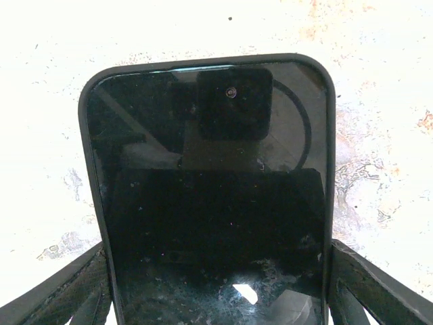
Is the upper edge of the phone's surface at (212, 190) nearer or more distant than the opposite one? nearer
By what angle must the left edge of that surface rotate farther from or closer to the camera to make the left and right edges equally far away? turn it 1 deg closer to the camera
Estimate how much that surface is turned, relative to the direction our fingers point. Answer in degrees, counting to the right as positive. 0
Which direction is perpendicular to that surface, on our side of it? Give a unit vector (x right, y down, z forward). [0.00, 0.20, -0.98]
